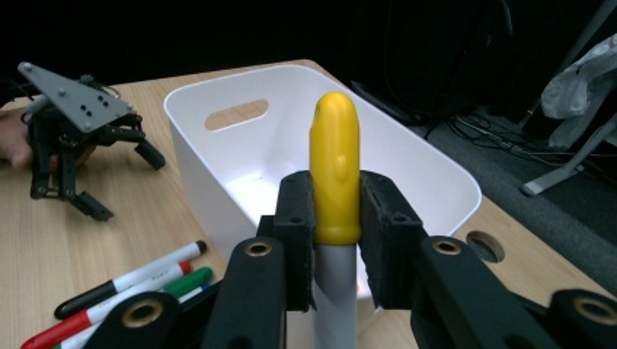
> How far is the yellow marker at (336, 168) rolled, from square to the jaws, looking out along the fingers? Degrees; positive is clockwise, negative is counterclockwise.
0
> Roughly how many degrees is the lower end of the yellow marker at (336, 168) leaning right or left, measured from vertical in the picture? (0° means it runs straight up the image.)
right by 1 degree
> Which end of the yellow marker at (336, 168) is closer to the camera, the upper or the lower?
the lower end
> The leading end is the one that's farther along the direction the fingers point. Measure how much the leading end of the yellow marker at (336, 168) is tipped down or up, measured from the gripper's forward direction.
up by 59 degrees
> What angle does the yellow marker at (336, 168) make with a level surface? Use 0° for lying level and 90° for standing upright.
34 degrees
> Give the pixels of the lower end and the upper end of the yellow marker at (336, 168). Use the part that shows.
(337, 243) and (335, 92)
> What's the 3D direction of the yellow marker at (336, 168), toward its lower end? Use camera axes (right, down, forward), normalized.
x=-0.01, y=0.98, z=-0.22
